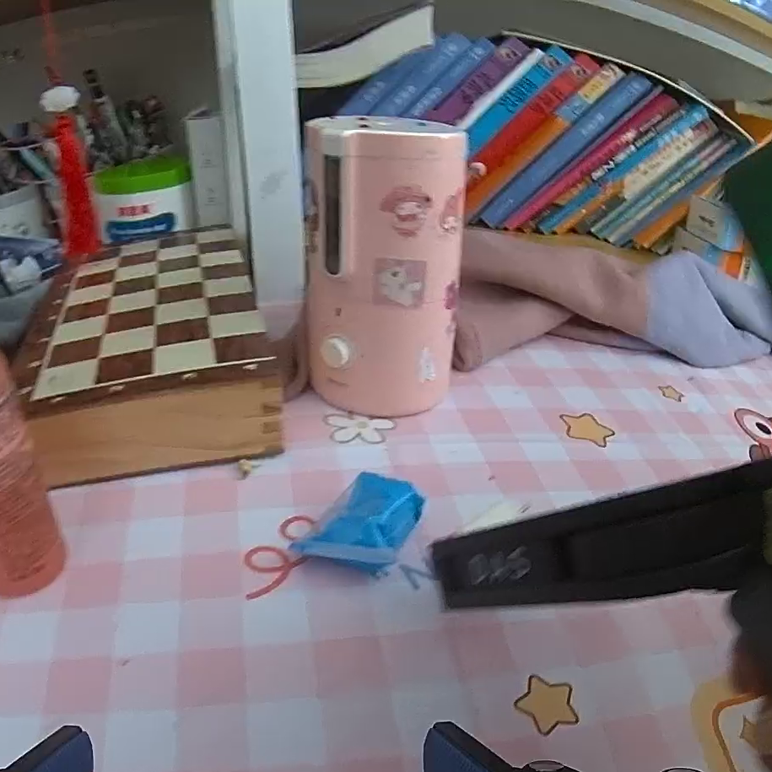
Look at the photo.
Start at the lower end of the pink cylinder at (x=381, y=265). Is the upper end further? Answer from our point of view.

no

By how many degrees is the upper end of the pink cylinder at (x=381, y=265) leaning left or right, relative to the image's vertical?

2° right

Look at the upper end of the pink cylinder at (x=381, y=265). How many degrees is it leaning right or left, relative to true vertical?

0°

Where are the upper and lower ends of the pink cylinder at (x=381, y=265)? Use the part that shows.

(x=384, y=117) and (x=373, y=415)

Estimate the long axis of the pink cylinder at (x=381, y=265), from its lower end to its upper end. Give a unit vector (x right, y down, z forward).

x=0.07, y=-0.87, z=-0.49

